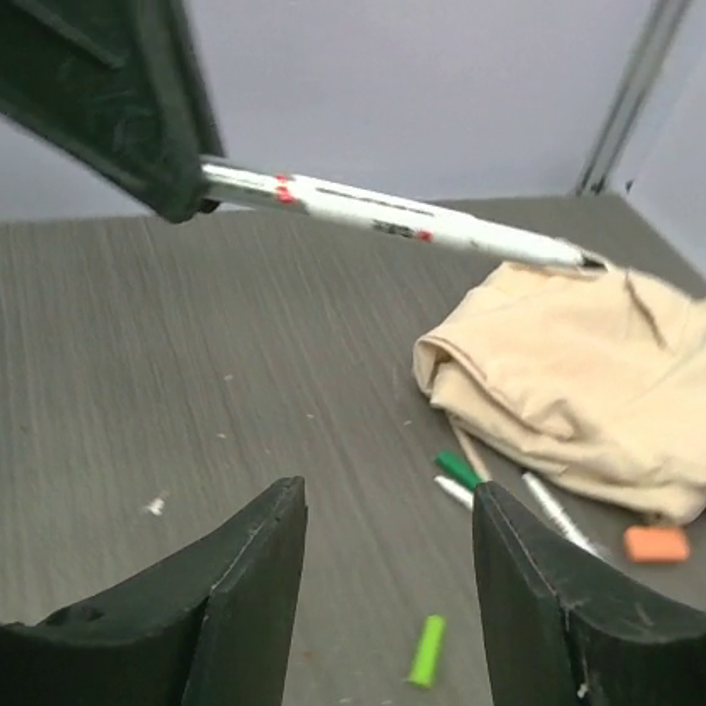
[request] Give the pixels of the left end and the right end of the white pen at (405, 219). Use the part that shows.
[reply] (200, 173) and (603, 265)
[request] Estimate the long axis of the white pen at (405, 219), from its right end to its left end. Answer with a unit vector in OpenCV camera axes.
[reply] x=-0.97, y=-0.22, z=0.08
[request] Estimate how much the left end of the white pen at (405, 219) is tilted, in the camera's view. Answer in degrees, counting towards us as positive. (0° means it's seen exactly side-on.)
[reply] -3
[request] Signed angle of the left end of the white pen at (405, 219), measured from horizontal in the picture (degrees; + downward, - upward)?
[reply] -13
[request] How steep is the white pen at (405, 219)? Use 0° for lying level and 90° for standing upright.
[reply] 2 deg
